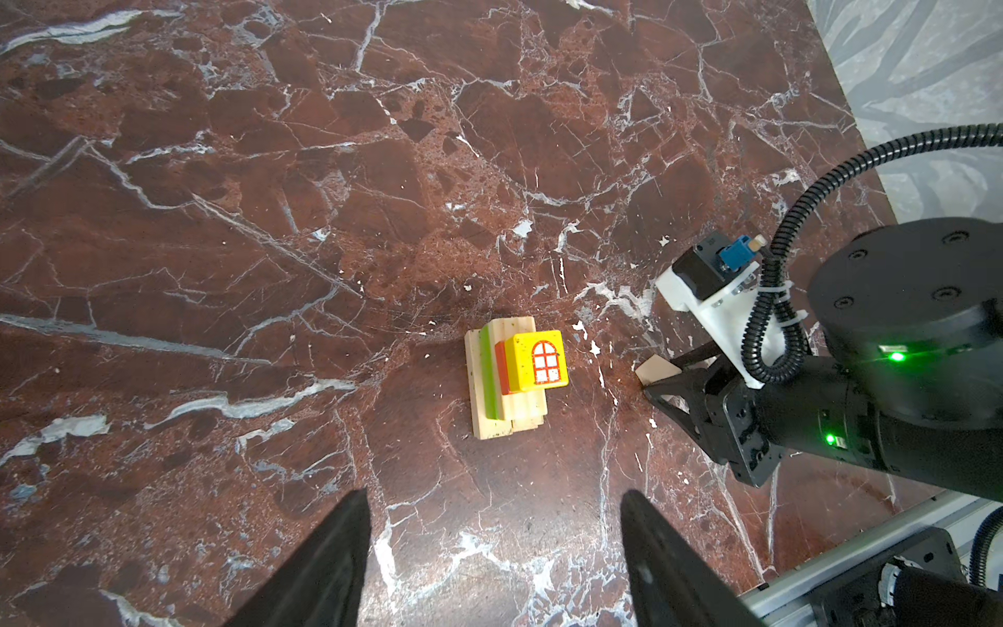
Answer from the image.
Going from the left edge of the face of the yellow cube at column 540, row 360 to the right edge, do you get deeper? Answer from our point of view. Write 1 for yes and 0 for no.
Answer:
1
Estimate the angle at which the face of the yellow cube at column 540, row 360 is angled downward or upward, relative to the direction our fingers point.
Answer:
41° up.
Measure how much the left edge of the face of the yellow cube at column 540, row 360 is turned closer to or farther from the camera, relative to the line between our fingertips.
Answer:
14° closer.
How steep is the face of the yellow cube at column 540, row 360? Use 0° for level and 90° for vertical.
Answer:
1°.
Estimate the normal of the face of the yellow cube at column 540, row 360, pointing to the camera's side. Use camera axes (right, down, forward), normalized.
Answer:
x=0.25, y=-0.24, z=-0.94
